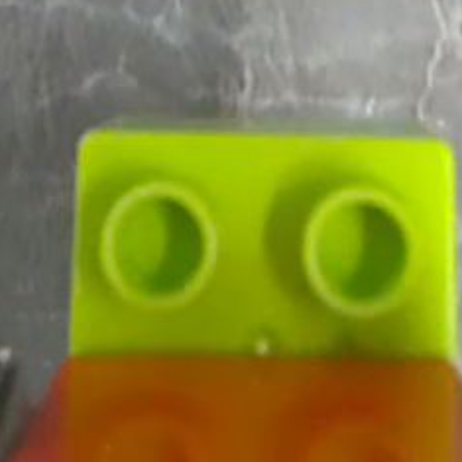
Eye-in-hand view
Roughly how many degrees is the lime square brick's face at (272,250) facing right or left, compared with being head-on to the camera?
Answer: 0°
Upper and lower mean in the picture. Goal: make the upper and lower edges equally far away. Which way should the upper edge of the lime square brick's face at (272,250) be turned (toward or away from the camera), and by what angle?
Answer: Turn it toward the camera by 8°
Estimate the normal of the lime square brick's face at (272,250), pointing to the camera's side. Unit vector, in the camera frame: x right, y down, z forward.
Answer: x=-0.03, y=-0.14, z=-0.99
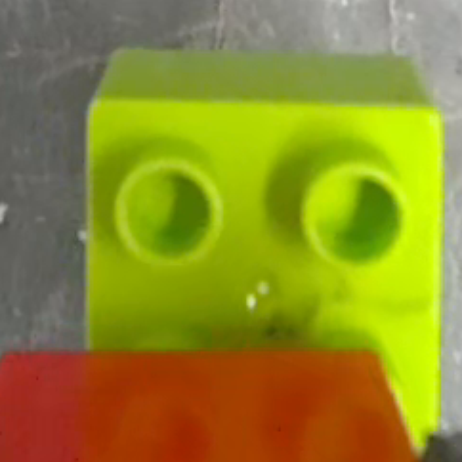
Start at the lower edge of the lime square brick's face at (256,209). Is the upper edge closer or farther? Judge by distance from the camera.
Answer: Closer
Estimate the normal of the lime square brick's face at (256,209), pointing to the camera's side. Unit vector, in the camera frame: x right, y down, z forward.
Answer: x=-0.02, y=0.29, z=-0.96
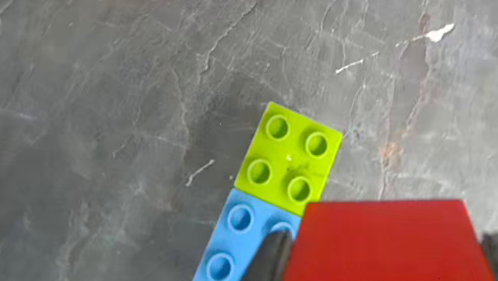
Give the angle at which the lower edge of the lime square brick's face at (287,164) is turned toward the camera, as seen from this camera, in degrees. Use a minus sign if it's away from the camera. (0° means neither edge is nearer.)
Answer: 2
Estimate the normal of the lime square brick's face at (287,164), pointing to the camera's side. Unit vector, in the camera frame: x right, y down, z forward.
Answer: x=-0.09, y=-0.08, z=-0.99
